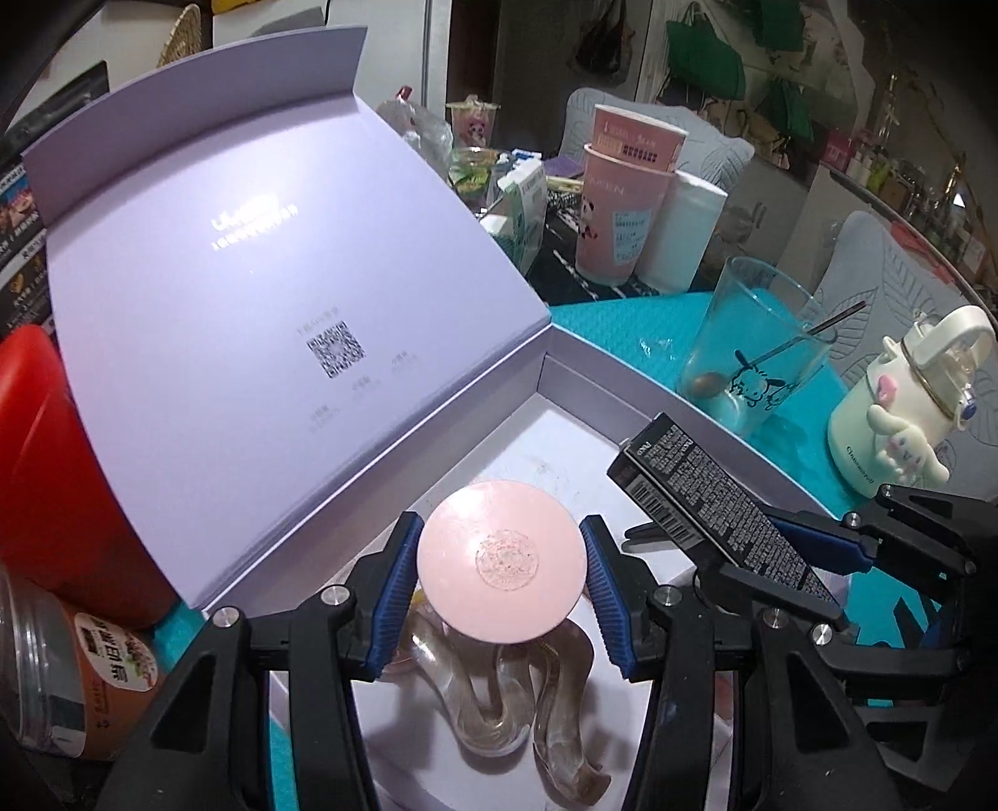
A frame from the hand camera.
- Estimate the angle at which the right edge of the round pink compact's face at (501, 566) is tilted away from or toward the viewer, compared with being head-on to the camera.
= 4 degrees away from the viewer
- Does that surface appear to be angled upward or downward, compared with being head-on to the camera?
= upward
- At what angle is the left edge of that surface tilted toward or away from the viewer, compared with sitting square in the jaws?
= 3 degrees toward the viewer
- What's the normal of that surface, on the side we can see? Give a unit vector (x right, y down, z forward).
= (0.07, -0.58, -0.81)
